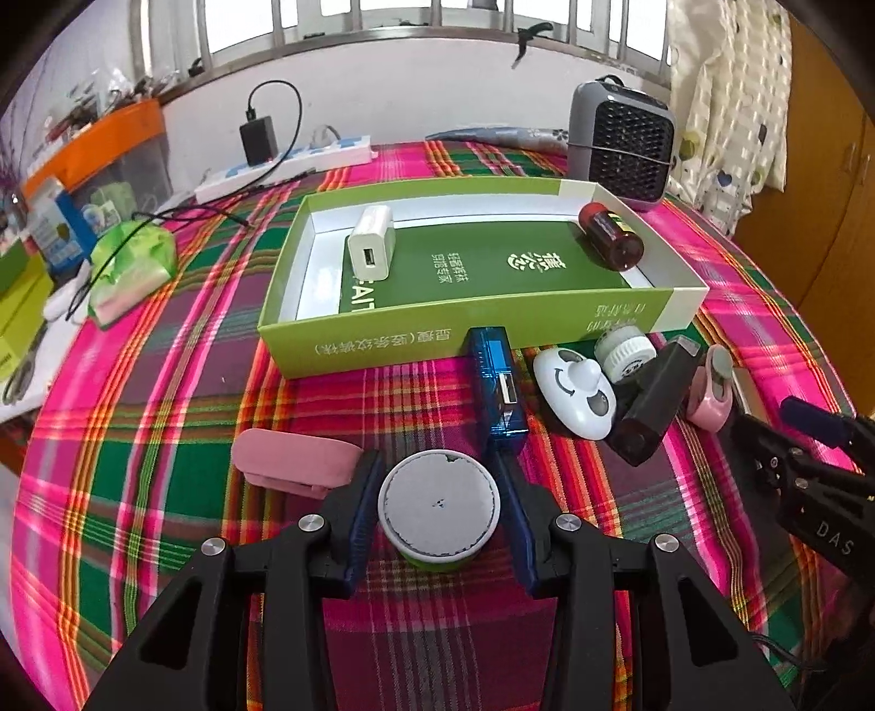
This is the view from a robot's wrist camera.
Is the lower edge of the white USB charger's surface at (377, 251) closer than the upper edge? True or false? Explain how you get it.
Normal (right, down, forward): x=0.01, y=0.74, z=-0.67
Result: False
